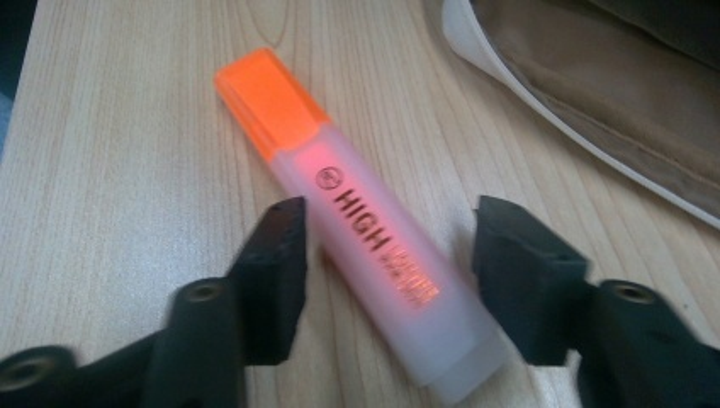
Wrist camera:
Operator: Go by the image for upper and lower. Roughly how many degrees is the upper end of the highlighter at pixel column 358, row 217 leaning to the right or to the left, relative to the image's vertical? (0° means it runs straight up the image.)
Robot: Left by 36°.
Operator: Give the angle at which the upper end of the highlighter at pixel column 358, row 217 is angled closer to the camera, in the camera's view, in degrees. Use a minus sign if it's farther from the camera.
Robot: -19
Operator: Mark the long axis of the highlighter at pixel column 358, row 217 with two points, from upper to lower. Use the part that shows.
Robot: column 240, row 55 and column 480, row 384
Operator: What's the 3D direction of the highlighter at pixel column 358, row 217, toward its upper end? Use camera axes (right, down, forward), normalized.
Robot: x=-0.57, y=-0.77, z=0.28
